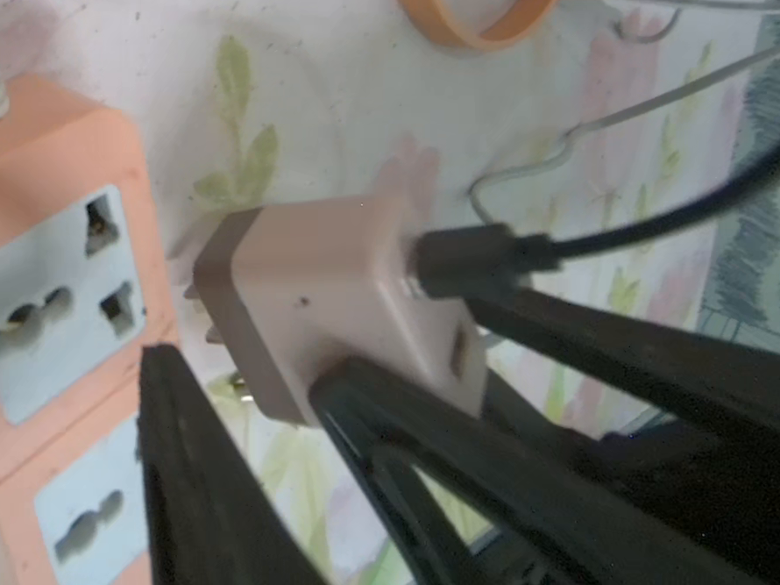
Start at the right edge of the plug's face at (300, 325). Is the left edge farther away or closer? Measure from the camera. Farther away
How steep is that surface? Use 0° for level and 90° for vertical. 68°
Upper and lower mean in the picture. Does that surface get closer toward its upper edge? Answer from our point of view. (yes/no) Yes
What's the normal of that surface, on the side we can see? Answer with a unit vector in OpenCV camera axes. (-0.21, 0.63, -0.74)
